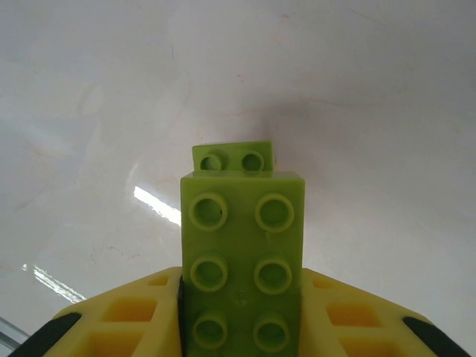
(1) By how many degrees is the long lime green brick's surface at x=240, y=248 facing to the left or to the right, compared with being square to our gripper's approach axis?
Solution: 3 deg to the left
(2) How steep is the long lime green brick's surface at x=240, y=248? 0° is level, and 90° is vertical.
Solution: 7 deg
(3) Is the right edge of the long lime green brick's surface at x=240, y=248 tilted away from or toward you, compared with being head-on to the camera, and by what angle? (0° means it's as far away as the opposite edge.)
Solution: 3 deg toward me
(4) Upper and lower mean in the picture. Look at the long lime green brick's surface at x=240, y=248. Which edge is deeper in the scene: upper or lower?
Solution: the lower edge
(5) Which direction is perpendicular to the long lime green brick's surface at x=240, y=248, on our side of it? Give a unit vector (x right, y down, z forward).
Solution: (-0.06, 0.12, -0.99)
